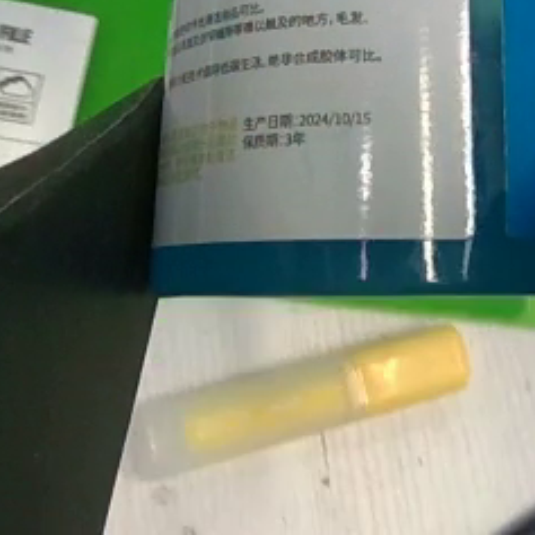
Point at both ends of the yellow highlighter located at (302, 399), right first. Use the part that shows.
(466, 353) and (125, 447)

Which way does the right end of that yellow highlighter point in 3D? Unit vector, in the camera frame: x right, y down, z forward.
(0.98, -0.21, 0.00)

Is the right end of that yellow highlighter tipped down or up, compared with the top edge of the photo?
up

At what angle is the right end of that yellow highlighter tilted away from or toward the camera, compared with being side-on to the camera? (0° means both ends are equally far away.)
away from the camera by 1°

